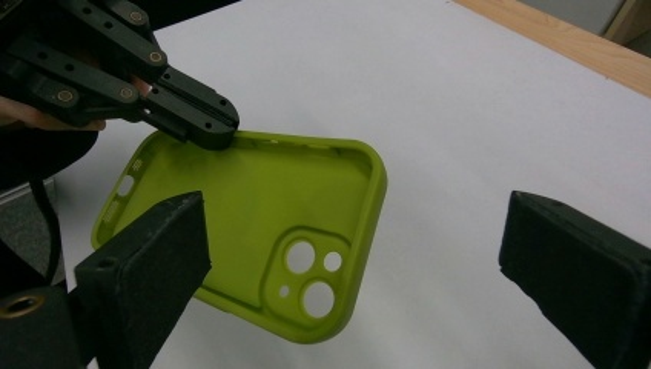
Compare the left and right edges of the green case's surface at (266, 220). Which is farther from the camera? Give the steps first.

Normal (right, down, forward): [-0.42, -0.38, -0.83]
Result: Left

